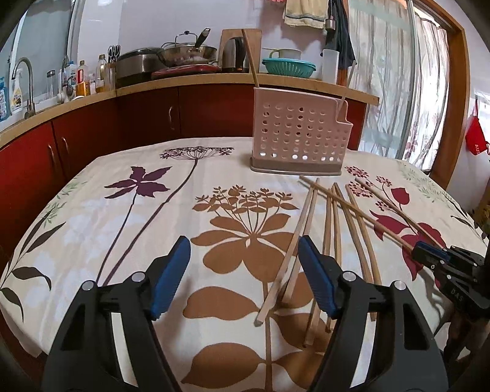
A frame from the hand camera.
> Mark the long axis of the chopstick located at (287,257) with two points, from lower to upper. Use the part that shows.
(257,326) and (311,185)
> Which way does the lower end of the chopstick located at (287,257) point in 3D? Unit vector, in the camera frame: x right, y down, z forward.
(-0.43, 0.49, -0.76)
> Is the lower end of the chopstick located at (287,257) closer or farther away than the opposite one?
closer
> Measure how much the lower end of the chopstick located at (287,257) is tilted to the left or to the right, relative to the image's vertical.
21 deg left
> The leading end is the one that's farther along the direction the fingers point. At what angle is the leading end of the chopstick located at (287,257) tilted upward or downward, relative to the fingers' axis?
16 deg up
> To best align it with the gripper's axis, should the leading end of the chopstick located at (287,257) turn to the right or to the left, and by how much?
turn it 27 deg left
